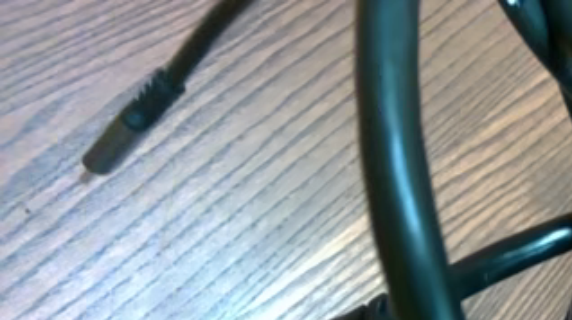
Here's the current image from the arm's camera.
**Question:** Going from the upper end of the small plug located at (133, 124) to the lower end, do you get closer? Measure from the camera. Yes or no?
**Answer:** Yes

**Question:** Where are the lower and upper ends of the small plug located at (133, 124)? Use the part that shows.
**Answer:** (91, 171) and (174, 78)

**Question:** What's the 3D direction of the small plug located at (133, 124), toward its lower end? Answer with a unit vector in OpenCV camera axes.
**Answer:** x=-0.53, y=0.75, z=-0.40

